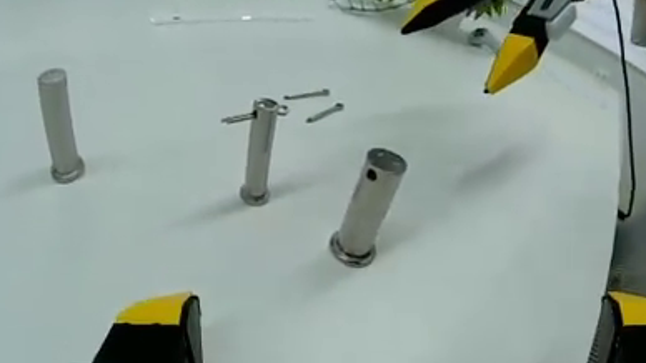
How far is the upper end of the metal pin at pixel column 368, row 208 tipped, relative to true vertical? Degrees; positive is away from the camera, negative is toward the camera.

-2

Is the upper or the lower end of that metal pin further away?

Lower.

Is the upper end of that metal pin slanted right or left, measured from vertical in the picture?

Right.

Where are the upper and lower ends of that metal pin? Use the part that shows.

column 389, row 150 and column 348, row 265

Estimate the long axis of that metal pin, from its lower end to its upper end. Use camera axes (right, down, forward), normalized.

(0.18, -0.75, -0.63)

